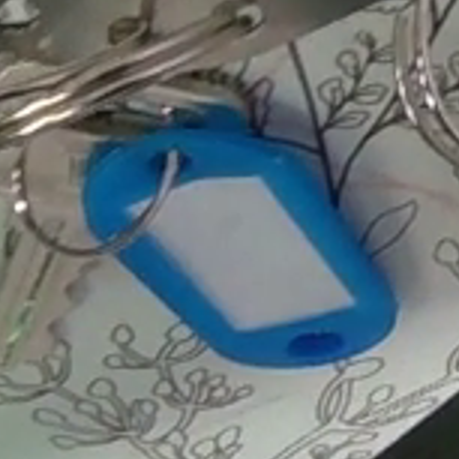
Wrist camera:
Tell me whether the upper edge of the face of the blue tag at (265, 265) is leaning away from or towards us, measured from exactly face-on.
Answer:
towards us
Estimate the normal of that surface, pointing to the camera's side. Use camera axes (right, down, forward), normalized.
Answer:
(0.06, 0.82, -0.57)
